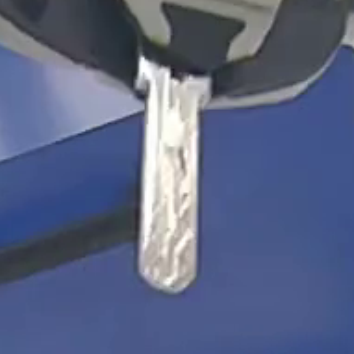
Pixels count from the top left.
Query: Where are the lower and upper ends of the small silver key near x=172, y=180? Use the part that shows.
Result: x=162, y=291 and x=182, y=57
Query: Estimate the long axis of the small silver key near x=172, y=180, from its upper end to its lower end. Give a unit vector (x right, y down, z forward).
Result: x=-0.06, y=0.96, z=-0.26
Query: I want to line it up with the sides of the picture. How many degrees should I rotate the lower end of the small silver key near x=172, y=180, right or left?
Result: Turn it right by 5 degrees.
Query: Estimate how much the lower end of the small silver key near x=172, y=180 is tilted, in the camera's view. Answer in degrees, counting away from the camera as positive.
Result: -15
